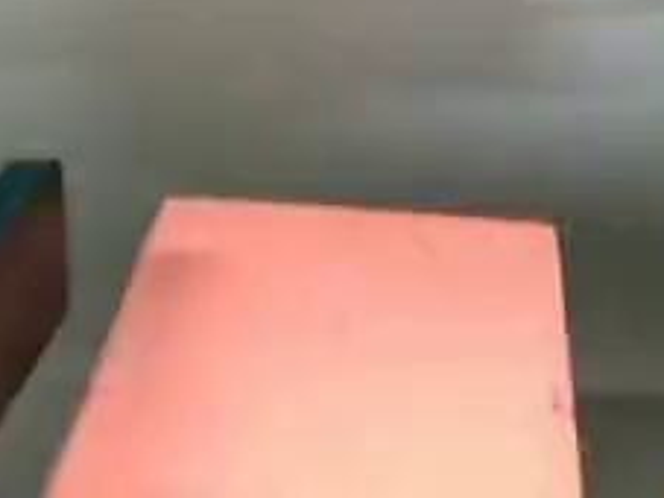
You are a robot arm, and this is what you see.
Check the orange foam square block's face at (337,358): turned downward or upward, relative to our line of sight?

Up

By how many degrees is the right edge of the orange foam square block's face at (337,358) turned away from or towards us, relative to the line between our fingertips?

5 deg away

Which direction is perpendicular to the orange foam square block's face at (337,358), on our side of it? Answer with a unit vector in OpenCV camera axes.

[0.02, -0.78, -0.62]

